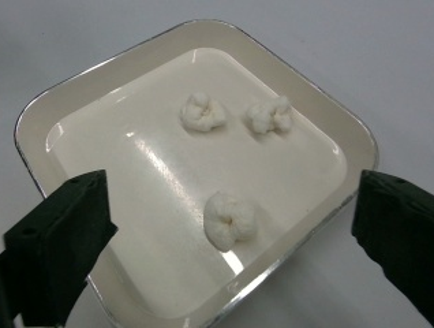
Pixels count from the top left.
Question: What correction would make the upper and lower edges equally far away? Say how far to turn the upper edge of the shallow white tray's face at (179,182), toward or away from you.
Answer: Turn it 27° toward me.

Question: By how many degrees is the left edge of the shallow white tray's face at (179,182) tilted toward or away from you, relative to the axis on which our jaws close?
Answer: 2° away from me.

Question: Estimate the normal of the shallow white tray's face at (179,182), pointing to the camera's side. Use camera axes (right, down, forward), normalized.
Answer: x=0.02, y=-0.51, z=-0.86

